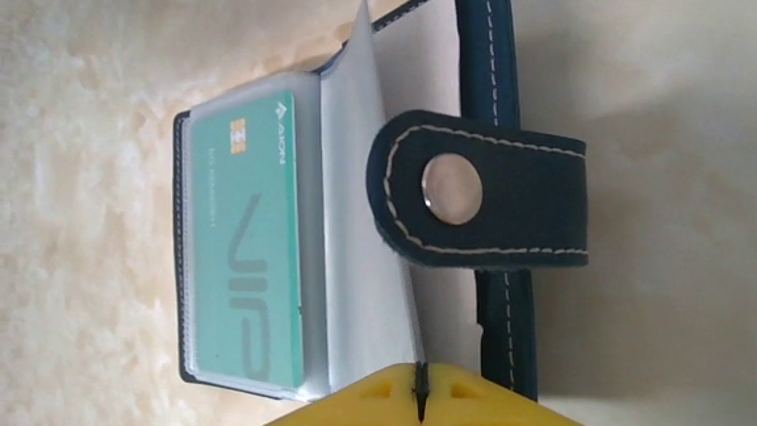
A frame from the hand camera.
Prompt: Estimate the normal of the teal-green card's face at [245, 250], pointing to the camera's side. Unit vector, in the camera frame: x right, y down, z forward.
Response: x=-0.66, y=-0.01, z=-0.75

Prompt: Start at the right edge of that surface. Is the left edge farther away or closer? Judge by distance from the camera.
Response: farther away

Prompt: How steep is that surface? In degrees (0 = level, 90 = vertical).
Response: 1°

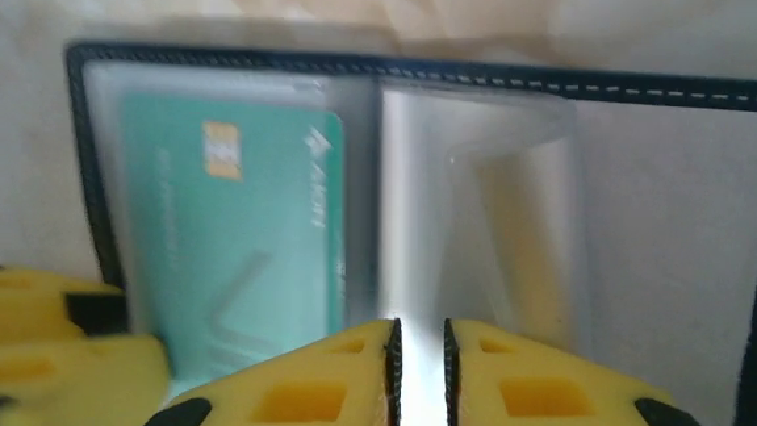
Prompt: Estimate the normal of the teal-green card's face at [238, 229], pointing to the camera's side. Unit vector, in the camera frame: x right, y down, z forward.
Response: x=-0.43, y=0.29, z=-0.85

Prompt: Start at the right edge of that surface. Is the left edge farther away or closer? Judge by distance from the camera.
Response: farther away

